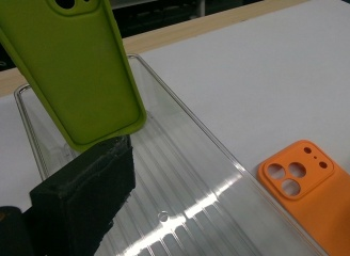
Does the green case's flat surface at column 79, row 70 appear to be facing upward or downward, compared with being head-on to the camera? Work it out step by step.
Normal (right, down, forward): x=0.44, y=0.48, z=-0.76
Result: Down.
